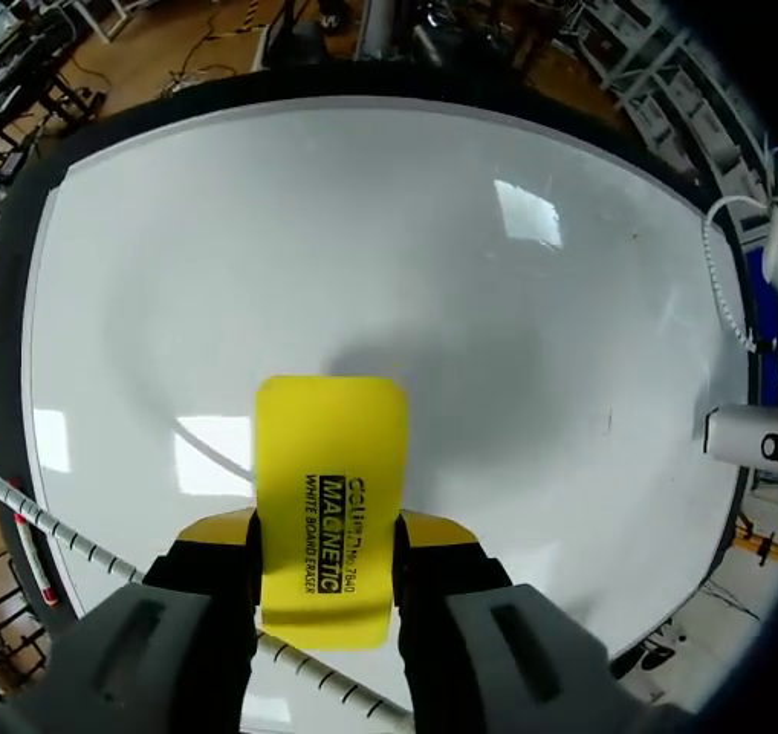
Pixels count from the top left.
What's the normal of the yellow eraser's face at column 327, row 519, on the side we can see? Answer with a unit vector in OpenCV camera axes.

x=0.20, y=-0.12, z=-0.97

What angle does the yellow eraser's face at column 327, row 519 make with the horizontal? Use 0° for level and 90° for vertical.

6°

